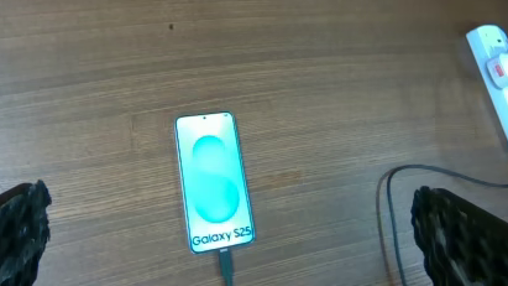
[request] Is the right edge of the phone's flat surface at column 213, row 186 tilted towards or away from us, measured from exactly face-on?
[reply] away from us
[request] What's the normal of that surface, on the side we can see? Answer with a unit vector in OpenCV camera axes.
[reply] (0.26, -0.20, -0.94)
